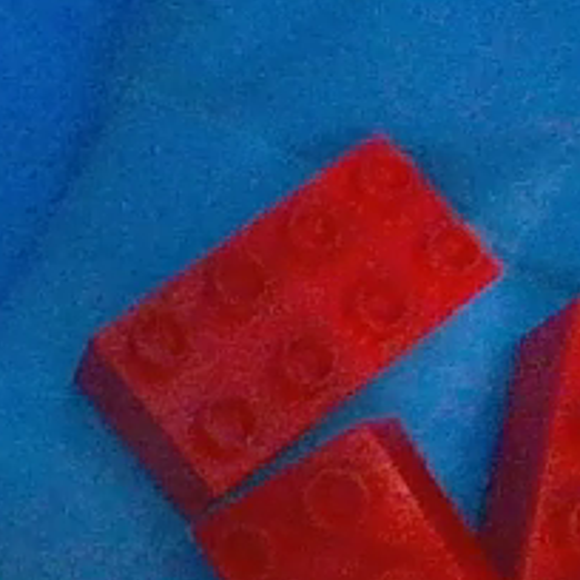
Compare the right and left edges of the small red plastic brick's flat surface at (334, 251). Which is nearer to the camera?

the left edge

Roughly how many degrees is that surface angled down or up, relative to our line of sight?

up by 25°

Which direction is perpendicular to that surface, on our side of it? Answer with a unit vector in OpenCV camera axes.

[0.34, -0.37, -0.87]

